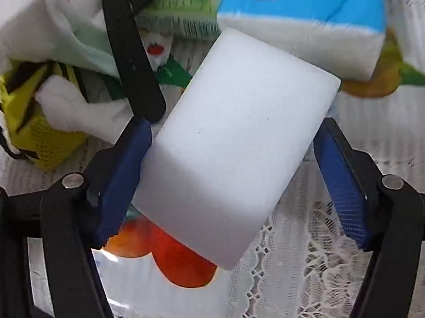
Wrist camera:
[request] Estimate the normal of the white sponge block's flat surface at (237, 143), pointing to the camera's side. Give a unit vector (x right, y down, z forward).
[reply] x=-0.24, y=-0.03, z=-0.97
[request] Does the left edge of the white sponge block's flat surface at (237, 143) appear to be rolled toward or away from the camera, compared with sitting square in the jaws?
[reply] away
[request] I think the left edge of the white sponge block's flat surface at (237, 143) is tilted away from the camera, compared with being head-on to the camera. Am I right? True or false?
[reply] true
